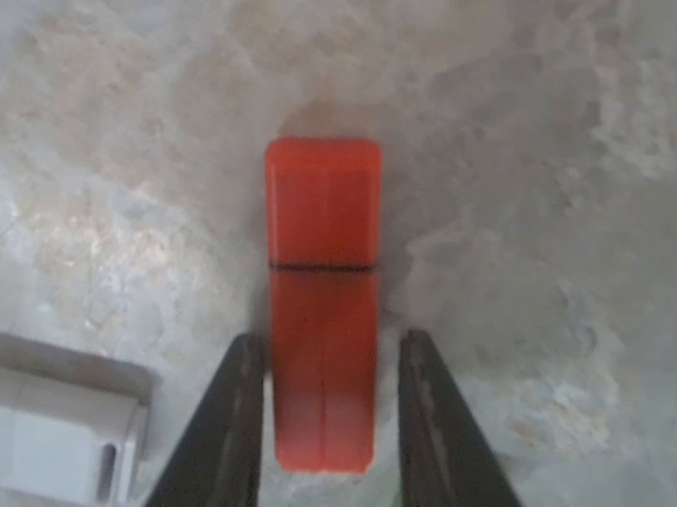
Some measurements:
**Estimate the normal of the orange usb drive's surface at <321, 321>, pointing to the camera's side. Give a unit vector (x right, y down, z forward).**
(0.00, 0.53, -0.85)

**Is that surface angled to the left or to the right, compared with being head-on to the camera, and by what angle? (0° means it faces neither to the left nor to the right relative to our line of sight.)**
2° left

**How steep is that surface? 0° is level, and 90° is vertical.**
2°

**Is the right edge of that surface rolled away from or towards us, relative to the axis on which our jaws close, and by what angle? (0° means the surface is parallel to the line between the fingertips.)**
1° towards

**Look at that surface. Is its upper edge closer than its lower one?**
yes

